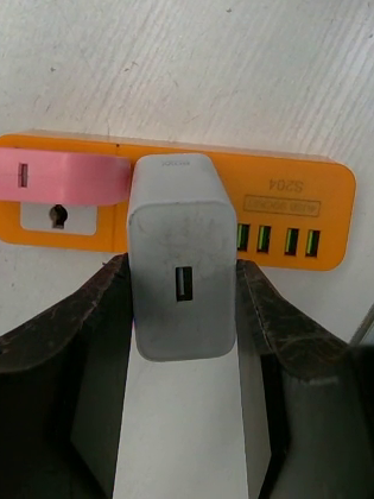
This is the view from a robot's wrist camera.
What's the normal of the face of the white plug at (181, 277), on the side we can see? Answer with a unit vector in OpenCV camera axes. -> x=0.06, y=0.36, z=-0.93
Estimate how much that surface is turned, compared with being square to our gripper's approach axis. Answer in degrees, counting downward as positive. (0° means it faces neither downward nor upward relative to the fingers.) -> -34
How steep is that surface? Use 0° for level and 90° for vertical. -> 6 degrees
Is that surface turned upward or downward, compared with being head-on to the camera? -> down
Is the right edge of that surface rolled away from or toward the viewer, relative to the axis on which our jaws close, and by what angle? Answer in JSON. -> {"direction": "away", "degrees": 6}
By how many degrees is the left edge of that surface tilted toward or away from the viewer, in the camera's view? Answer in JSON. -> {"direction": "toward", "degrees": 3}
